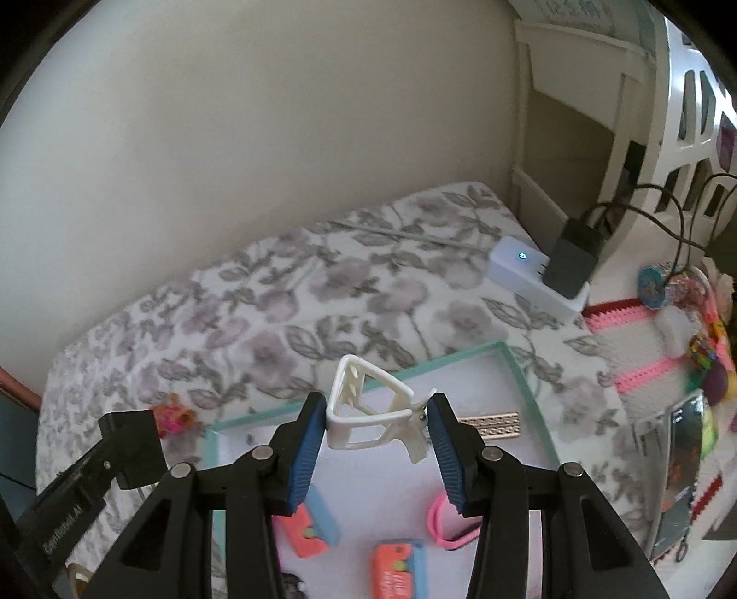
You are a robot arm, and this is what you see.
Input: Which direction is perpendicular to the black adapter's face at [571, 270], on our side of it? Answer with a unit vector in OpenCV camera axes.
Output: x=-0.64, y=0.70, z=-0.30
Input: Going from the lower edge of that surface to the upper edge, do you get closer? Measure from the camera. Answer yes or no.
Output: Yes
